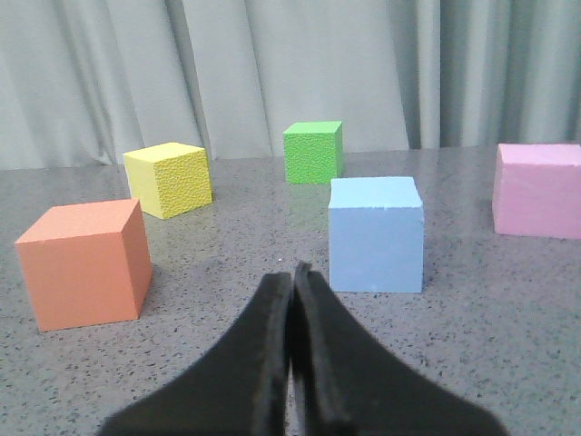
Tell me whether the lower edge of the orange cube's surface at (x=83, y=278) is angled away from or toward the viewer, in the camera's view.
Away from the viewer.
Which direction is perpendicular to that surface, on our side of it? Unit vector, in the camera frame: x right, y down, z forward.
(0.16, 0.38, -0.91)
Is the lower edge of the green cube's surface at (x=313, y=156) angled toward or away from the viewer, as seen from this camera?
Away from the viewer.
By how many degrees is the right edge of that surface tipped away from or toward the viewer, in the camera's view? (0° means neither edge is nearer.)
Toward the viewer by 10 degrees.
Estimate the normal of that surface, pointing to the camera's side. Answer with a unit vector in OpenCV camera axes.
(-0.22, 0.40, -0.89)
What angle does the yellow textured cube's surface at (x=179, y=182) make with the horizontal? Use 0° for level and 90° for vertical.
90 degrees.
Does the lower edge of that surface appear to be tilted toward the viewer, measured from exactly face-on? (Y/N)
N
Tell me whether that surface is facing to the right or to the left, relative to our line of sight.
To the right.
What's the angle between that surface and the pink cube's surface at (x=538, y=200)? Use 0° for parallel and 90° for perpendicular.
66 degrees.
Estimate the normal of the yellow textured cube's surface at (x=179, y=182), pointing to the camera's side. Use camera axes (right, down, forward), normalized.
(0.71, 0.23, -0.67)
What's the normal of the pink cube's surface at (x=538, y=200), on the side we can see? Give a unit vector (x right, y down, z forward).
(-0.36, 0.38, -0.85)
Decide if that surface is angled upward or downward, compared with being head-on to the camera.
Downward.
